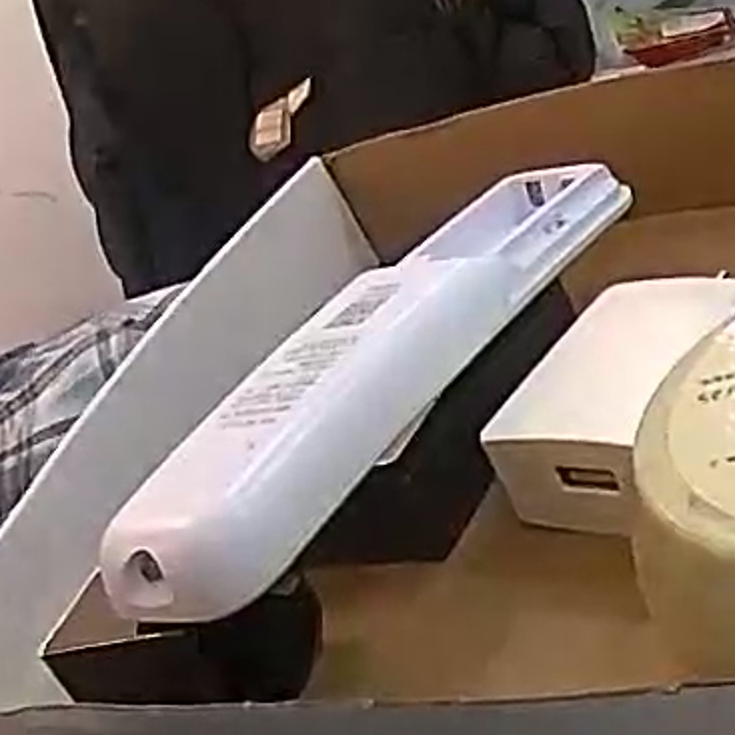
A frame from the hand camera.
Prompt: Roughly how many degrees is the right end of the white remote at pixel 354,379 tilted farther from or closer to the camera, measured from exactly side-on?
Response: 45° farther from the camera

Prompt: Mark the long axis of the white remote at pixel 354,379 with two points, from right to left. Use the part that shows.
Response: 604,161 and 133,626

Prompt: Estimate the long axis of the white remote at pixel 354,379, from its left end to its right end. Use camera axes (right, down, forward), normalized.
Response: [0.54, -0.51, 0.67]

